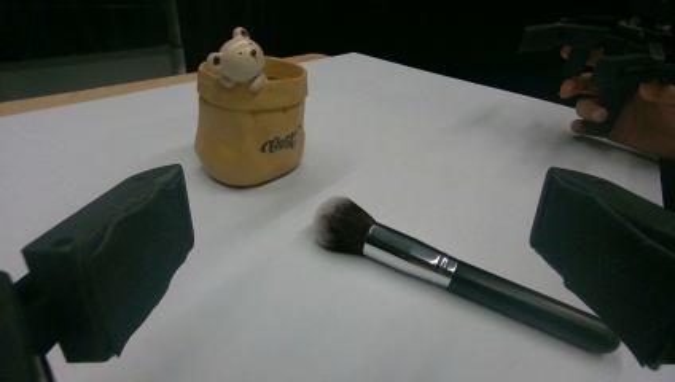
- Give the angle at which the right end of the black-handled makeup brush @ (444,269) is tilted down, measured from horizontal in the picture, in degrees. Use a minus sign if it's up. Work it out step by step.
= Ends: right (619,345); left (315,213)
Result: 24
